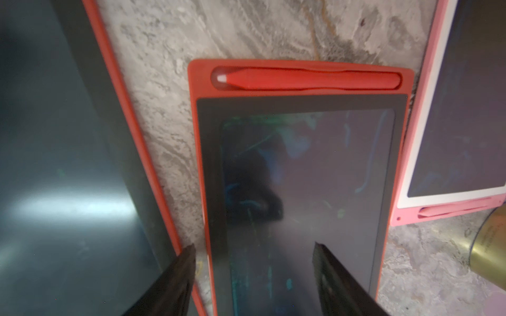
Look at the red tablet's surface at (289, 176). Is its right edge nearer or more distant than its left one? More distant
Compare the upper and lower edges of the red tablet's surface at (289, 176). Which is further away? Lower
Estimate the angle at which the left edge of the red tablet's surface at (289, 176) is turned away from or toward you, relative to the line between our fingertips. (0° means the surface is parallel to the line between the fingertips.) Toward by 19°
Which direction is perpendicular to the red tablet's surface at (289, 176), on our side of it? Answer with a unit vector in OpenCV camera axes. x=0.32, y=0.24, z=-0.92
